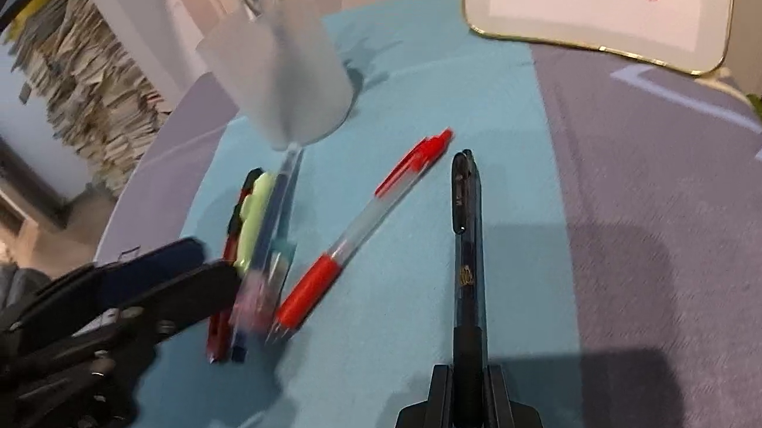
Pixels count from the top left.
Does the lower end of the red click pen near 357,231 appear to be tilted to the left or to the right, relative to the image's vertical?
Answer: To the left
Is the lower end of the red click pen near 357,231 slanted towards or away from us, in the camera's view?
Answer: Towards us
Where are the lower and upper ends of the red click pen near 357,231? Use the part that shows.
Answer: 275,340 and 449,129
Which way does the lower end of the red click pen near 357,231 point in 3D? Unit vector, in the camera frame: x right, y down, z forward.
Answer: [-0.62, 0.73, -0.29]
